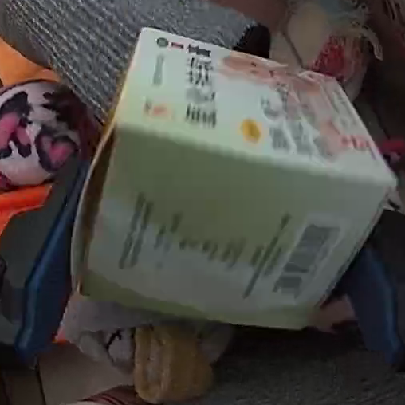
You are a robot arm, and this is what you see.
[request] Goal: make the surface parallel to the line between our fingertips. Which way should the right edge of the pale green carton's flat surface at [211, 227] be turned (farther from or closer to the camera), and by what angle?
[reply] 0 degrees
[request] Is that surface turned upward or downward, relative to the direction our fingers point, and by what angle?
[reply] 3 degrees downward
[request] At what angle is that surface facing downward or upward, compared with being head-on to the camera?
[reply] 40 degrees downward
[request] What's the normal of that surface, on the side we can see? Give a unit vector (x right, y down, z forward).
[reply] x=-0.01, y=0.60, z=-0.80
